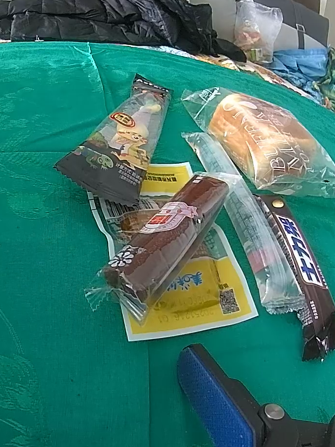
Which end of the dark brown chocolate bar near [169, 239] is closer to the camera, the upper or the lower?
Lower
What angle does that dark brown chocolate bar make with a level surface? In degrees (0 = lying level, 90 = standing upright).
1°
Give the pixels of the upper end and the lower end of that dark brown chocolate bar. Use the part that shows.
[219, 177] and [115, 298]
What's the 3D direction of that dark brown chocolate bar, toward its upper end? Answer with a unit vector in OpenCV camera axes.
x=0.48, y=-0.52, z=0.70
